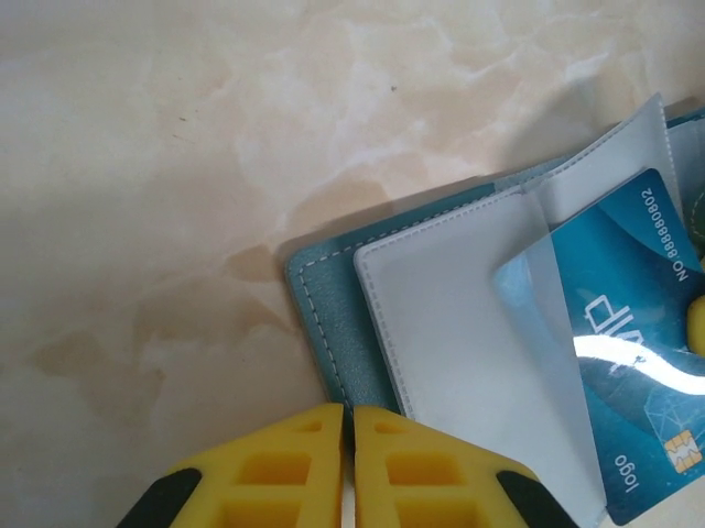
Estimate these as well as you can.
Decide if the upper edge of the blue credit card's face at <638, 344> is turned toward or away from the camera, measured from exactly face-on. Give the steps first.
Normal (right, down, forward): (0.19, 0.09, -0.98)
Result: Toward.
